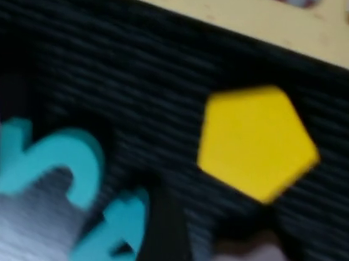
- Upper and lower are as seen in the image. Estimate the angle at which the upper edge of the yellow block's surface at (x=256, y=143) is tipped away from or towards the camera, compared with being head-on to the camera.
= towards by 16 degrees
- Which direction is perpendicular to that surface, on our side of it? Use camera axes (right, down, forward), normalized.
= [-0.10, 0.25, -0.96]
